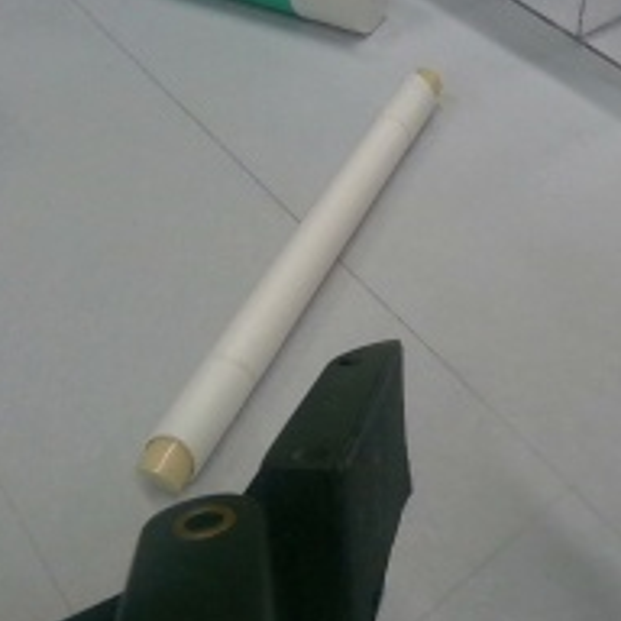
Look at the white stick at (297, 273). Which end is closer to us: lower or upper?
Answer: The lower end
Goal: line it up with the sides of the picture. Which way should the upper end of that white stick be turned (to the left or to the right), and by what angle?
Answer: Turn it to the left by 34 deg
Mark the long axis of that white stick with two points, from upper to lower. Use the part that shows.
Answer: (435, 73) and (155, 482)
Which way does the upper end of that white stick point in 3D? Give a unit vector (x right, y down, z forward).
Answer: [0.46, -0.74, 0.49]
